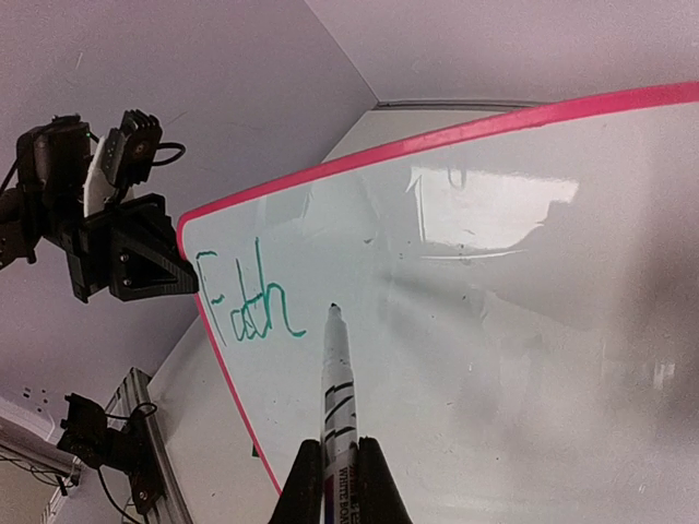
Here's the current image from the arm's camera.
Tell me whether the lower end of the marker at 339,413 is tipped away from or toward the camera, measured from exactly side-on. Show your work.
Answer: Ends: lower 343,523; upper 335,303
Axis, upper to lower (right, down, forward): x=0.05, y=0.49, z=-0.87
Result: toward
